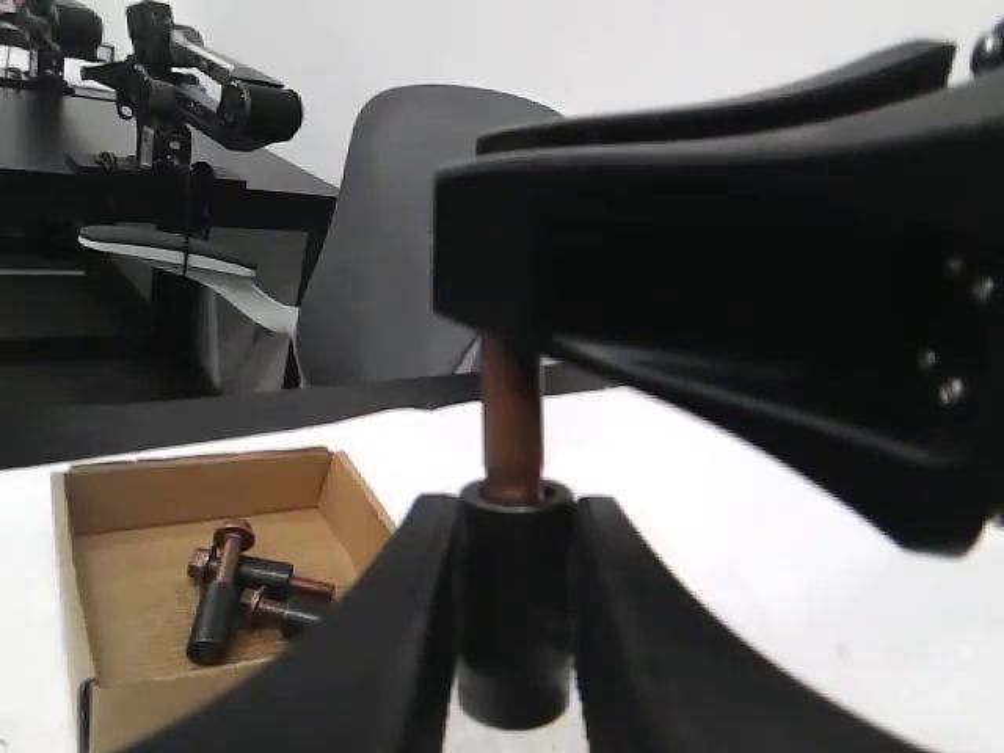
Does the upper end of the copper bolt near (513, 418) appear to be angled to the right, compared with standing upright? No
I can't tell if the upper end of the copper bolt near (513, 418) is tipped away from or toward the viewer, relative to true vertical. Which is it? Away from the viewer
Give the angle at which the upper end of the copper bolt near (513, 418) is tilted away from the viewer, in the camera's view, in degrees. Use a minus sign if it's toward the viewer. -7
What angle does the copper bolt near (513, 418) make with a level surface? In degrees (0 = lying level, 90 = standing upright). 67°
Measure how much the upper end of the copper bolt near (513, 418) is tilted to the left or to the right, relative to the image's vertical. 2° to the left
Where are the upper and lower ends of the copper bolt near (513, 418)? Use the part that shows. (511, 332) and (516, 505)
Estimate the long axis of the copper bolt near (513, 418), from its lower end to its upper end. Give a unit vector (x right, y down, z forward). [-0.03, -1.00, -0.06]
